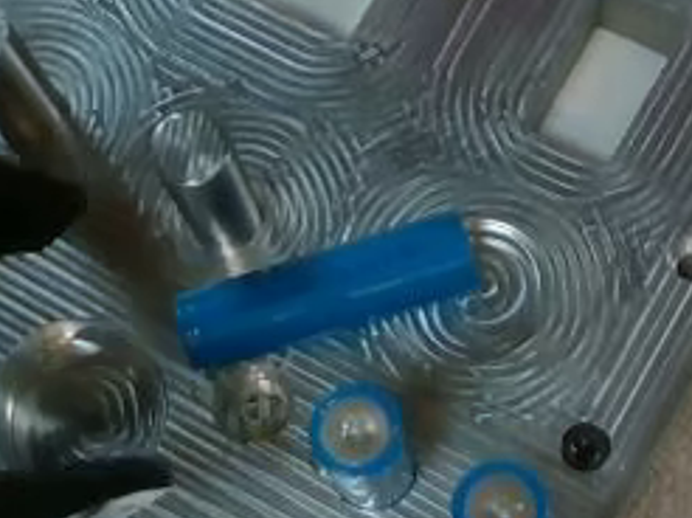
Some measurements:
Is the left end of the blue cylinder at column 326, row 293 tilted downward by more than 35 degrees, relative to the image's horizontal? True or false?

False.

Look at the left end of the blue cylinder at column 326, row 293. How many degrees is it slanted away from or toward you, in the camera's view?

Away by 2 degrees.

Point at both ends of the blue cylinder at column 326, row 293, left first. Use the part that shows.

column 181, row 338 and column 472, row 247

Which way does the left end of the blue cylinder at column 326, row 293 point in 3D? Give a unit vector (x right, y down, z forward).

(-0.96, 0.30, 0.01)

